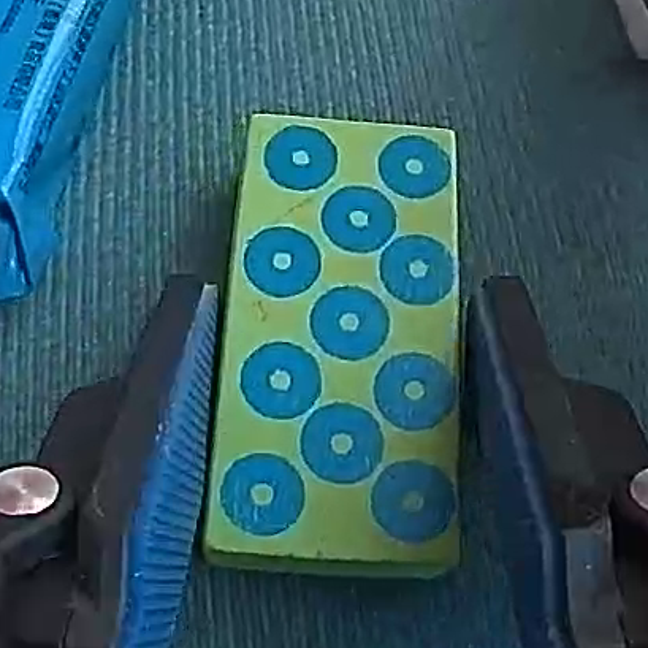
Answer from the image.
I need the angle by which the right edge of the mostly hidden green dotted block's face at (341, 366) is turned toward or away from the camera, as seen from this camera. away by 2 degrees
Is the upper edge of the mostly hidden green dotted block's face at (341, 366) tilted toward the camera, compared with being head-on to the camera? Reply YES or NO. NO
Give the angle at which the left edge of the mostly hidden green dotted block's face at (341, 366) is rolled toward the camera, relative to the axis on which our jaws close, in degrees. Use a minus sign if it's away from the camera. 2
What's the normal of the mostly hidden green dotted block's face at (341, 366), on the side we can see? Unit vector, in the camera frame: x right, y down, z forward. (0.02, -0.35, -0.94)
